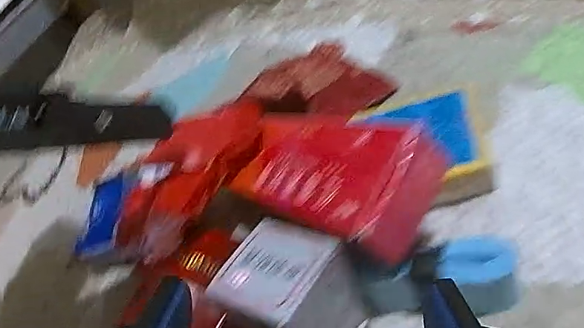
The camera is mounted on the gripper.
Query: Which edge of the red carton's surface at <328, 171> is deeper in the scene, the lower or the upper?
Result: Upper
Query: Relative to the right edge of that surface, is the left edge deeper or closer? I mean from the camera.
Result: Deeper
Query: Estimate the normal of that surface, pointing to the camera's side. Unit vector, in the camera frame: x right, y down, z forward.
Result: (-0.66, -0.55, -0.51)
